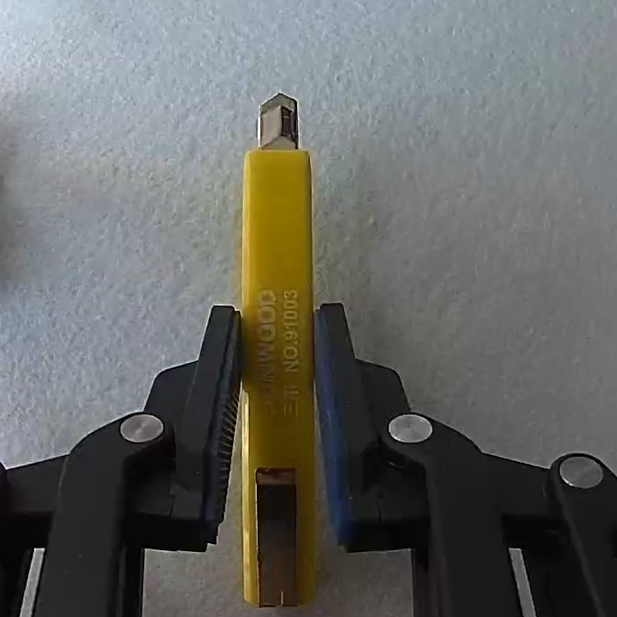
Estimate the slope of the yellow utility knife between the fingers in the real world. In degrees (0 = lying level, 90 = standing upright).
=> 3 degrees
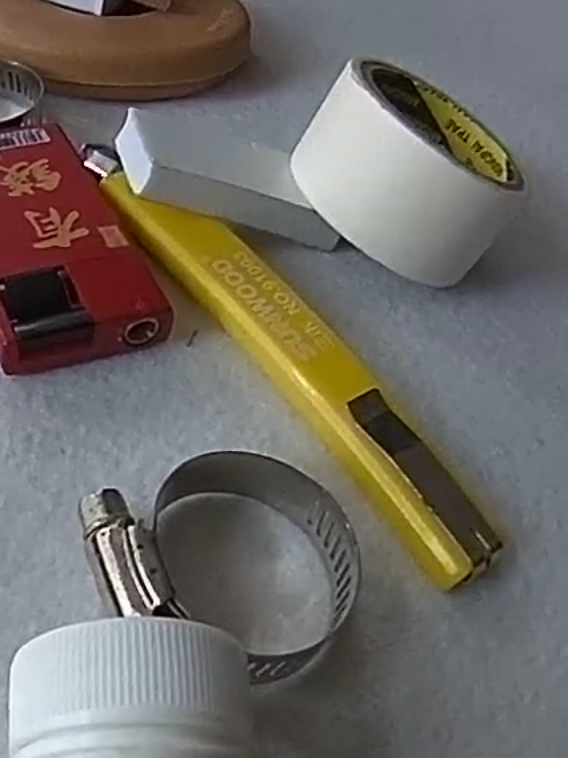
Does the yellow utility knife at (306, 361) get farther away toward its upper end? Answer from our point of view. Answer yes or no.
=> Yes
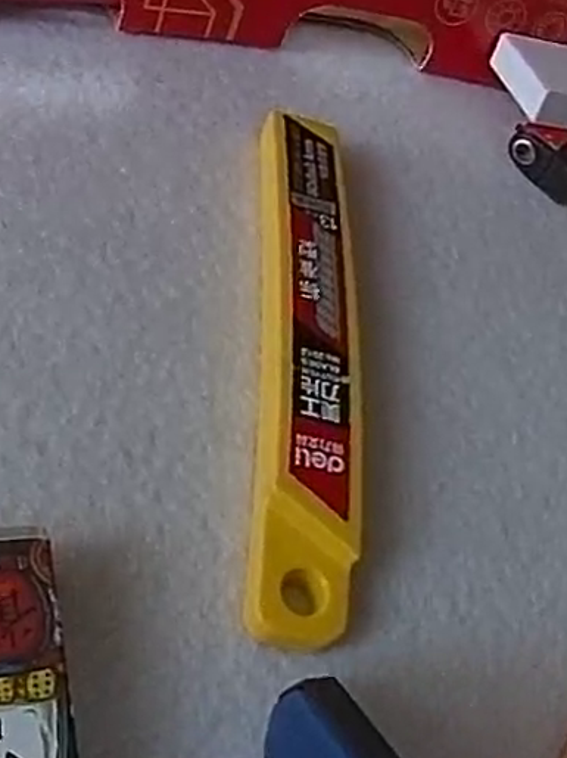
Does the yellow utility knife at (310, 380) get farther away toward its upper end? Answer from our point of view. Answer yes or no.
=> Yes
